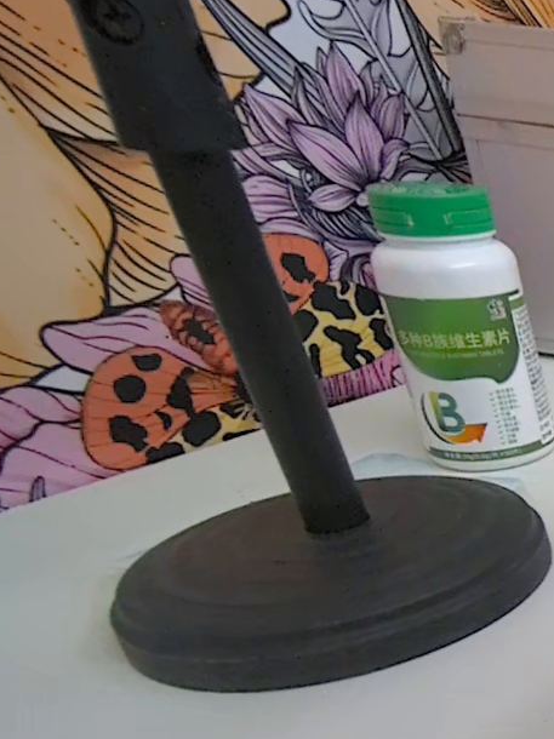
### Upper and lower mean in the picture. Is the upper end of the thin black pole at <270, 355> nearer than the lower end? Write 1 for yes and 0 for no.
1

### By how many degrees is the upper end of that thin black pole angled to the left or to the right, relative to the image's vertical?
Left by 22 degrees.

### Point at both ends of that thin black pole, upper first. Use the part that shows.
<188, 152> and <341, 531>

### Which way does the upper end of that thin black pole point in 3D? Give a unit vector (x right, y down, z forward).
x=-0.23, y=-0.91, z=-0.36

